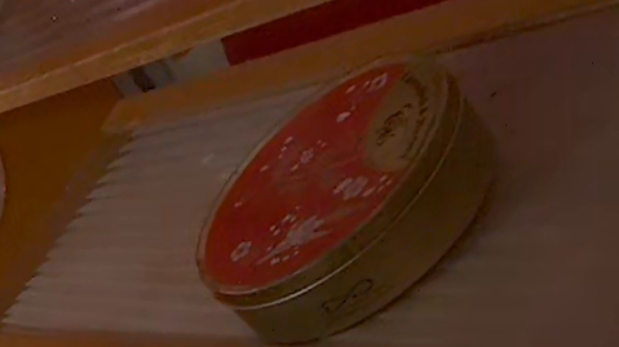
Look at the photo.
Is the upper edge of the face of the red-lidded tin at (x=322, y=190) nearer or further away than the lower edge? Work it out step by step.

Normal (right, down, forward): x=-0.55, y=-0.60, z=-0.58
Result: further away

